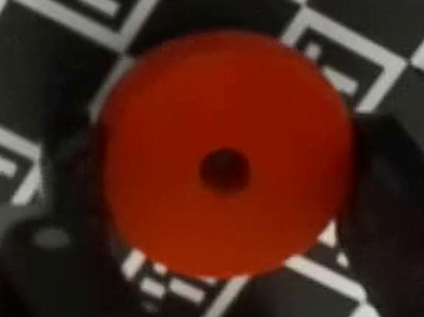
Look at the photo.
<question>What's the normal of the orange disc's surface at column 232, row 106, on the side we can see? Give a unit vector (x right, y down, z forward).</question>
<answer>[0.20, 0.40, -0.89]</answer>
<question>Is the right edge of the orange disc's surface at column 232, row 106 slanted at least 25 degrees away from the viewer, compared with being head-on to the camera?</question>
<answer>No.</answer>
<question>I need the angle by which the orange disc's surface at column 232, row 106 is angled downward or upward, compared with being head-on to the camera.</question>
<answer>22 degrees down.</answer>
